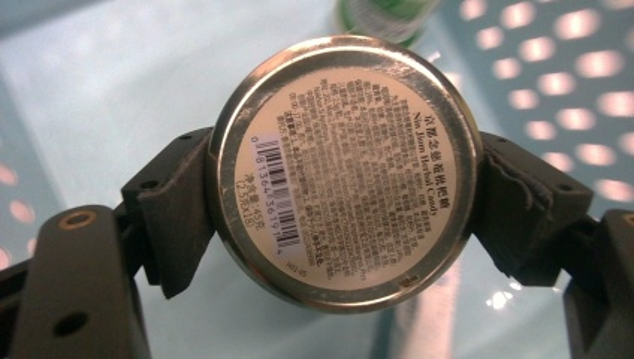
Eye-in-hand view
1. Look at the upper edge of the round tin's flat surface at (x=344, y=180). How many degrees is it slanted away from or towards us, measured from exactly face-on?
6 deg towards us.
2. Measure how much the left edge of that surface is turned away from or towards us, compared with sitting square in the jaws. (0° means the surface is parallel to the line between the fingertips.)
2 deg towards us.
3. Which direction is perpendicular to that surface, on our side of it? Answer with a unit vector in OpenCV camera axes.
[0.04, 0.11, -0.99]
